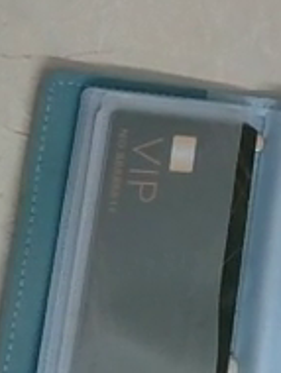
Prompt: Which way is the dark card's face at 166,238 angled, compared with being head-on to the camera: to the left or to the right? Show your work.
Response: Normal (right, down, forward): [0.40, 0.24, -0.89]
Result: Right.

